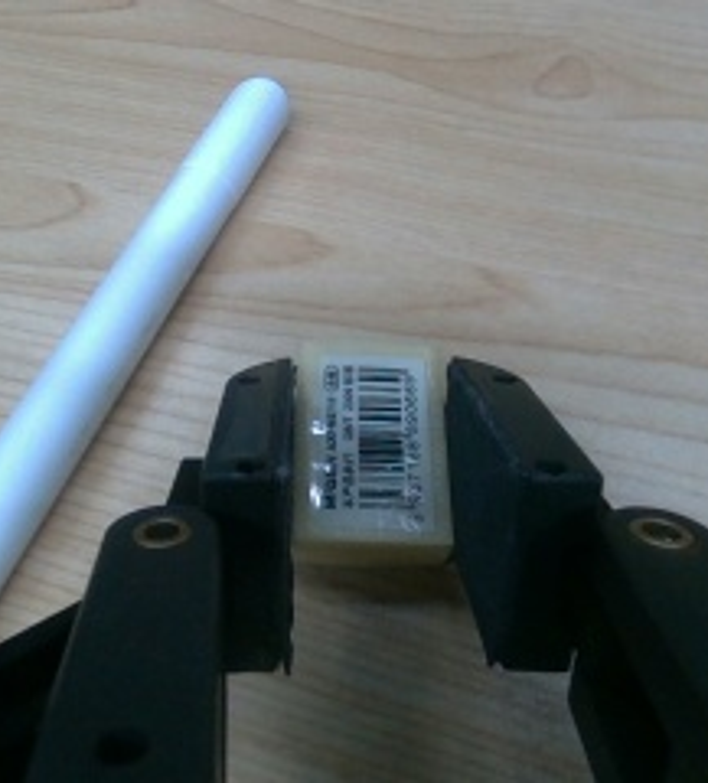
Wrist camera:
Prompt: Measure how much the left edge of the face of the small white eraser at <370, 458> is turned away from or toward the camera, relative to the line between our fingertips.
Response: 1 deg toward the camera

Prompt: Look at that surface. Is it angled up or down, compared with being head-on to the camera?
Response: up

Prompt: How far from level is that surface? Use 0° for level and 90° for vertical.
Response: 5 deg

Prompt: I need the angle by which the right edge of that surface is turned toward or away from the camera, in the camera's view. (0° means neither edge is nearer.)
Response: 7 deg away from the camera

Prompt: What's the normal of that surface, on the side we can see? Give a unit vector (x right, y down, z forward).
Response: x=0.09, y=-0.45, z=-0.89

